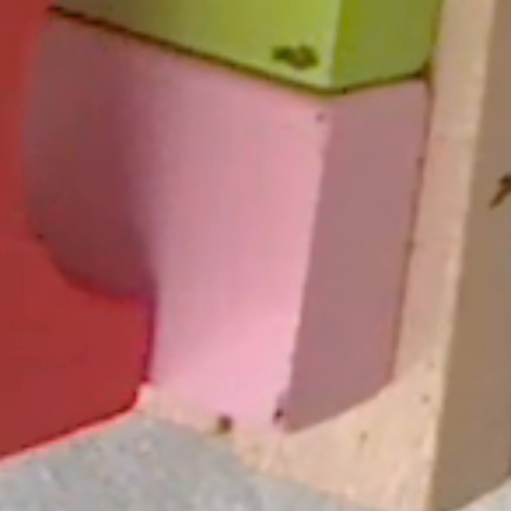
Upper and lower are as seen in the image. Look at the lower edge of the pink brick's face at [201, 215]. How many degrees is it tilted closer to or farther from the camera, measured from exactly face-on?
farther from the camera by 13 deg
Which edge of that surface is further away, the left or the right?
the left edge
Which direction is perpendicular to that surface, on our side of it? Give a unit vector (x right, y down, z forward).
(-0.59, 0.19, -0.78)
